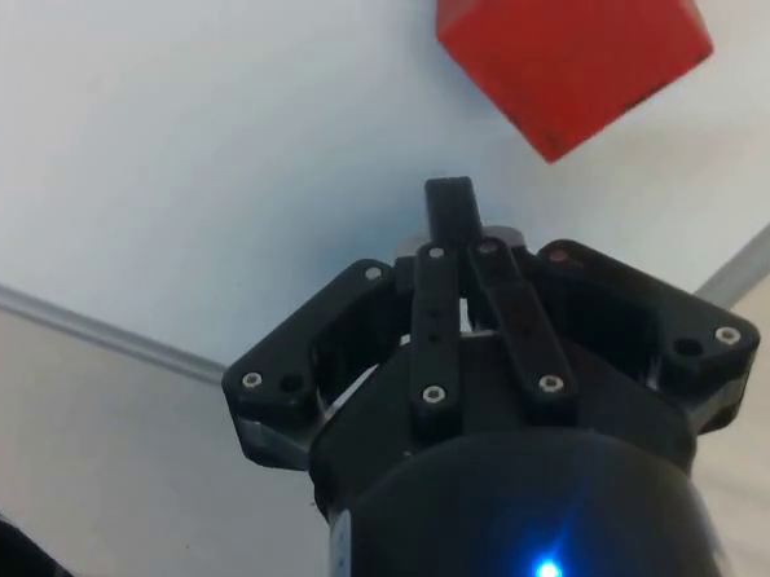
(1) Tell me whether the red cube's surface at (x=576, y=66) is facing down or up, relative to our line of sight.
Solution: Down.
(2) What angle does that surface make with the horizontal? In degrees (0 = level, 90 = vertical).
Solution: 5°.
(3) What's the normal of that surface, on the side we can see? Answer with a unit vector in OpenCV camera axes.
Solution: [-0.12, 0.74, -0.66]
